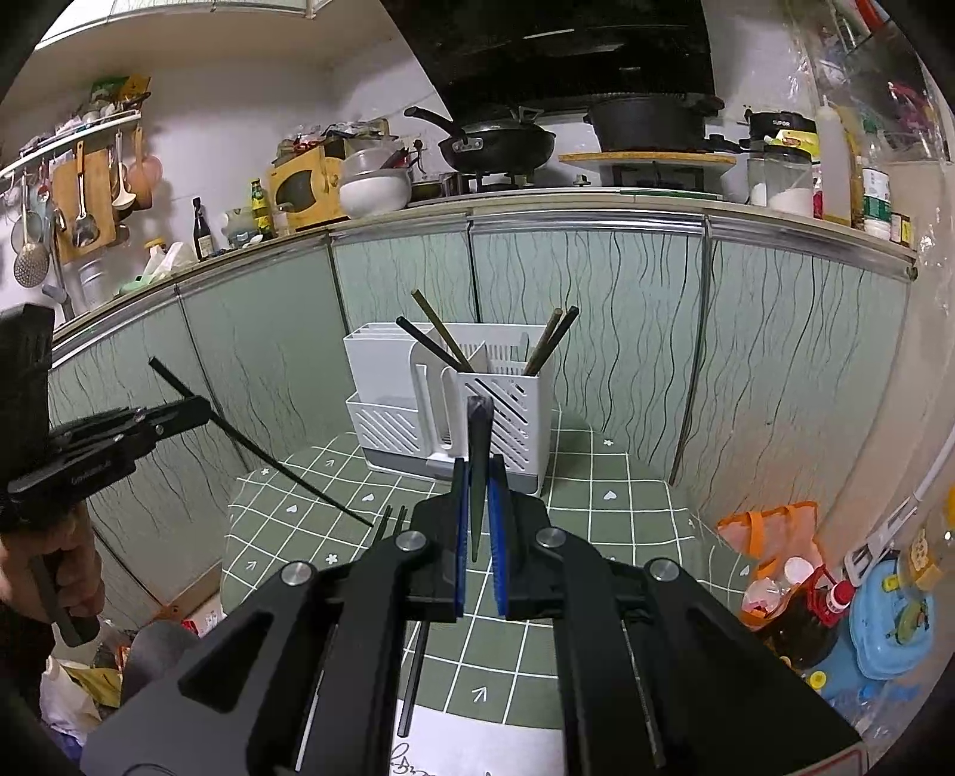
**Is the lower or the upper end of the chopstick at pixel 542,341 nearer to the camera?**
Upper.

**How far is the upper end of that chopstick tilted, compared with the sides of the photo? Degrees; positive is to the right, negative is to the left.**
28

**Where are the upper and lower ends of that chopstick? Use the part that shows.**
560,308 and 524,375

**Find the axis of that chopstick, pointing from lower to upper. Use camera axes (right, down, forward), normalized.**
x=0.21, y=-0.53, z=-0.82

